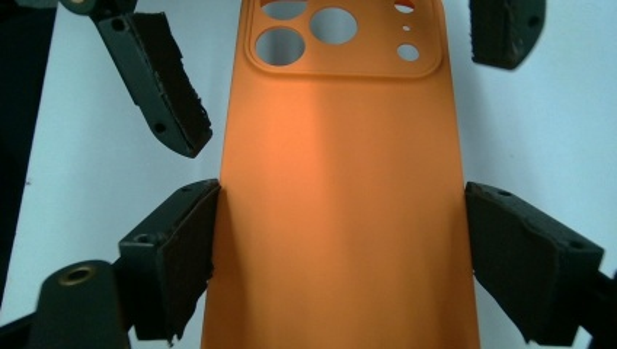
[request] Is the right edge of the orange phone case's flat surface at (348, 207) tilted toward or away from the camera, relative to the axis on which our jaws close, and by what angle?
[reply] Toward by 1°
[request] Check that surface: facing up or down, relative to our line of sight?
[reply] Up
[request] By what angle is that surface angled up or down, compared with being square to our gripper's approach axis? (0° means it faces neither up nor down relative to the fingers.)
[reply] Up by 33°
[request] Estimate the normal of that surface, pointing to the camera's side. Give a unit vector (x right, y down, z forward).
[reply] x=-0.02, y=-0.26, z=-0.97
